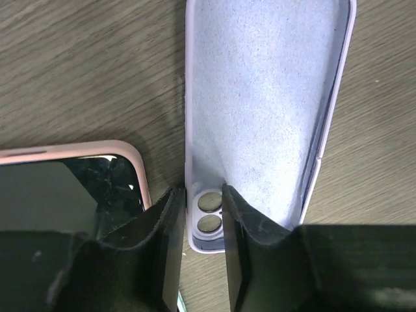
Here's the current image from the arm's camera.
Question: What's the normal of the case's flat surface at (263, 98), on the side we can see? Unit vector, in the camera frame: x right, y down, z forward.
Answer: (0.14, 0.44, -0.89)

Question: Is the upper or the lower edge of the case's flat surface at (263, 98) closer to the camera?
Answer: The upper edge

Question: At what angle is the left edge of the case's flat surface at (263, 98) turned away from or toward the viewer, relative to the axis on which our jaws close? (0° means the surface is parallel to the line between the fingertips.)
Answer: 7° toward the viewer

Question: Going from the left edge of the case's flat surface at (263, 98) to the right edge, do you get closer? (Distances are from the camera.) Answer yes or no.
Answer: No

